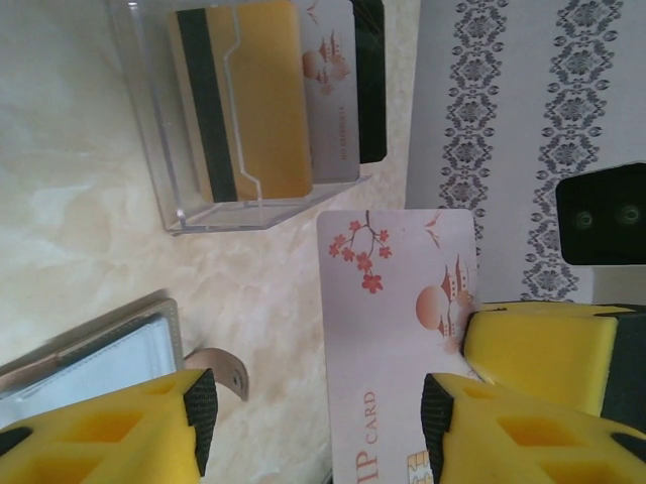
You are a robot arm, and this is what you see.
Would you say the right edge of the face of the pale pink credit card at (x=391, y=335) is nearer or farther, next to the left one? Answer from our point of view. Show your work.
Normal (right, down, forward): (0.42, -0.03, -0.91)
Result: farther

